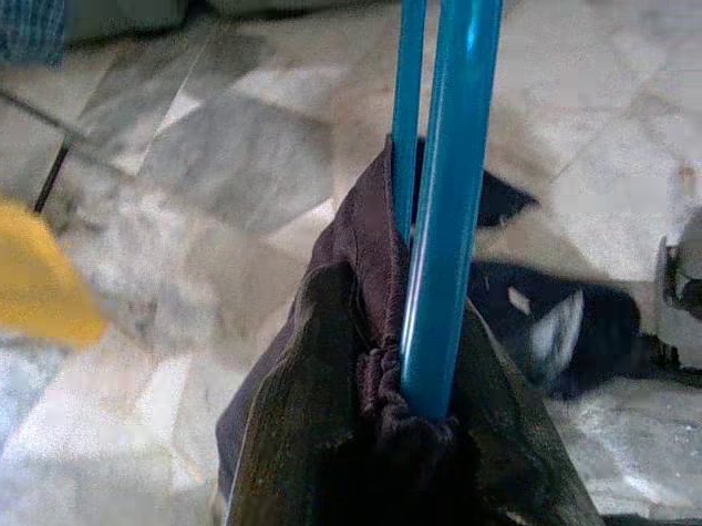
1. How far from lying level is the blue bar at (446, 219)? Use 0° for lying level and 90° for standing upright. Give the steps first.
Ends: upper (474, 0); lower (420, 417)
Axis, lower to upper (right, down, forward): x=0.13, y=-0.99, z=0.00
Up: x=-0.25, y=-0.38, z=-0.89
Result: 20°
